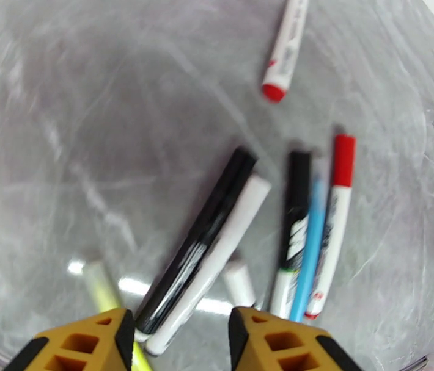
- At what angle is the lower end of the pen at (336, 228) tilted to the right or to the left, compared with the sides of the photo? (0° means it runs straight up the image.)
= to the left by 10°
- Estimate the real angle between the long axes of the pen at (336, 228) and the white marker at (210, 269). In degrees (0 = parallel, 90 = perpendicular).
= 24°
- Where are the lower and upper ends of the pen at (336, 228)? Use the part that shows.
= (312, 318) and (345, 135)
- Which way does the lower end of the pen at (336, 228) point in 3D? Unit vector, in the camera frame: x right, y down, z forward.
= x=-0.12, y=0.99, z=0.03
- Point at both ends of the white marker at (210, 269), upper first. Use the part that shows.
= (264, 179) and (150, 353)
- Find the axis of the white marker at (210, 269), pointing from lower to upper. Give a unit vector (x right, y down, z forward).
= x=0.51, y=-0.86, z=0.05
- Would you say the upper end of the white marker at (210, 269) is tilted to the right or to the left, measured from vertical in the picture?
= to the right
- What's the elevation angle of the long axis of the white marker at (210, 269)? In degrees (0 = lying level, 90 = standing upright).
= 1°
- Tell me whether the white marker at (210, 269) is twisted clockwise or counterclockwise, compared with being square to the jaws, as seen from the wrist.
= clockwise
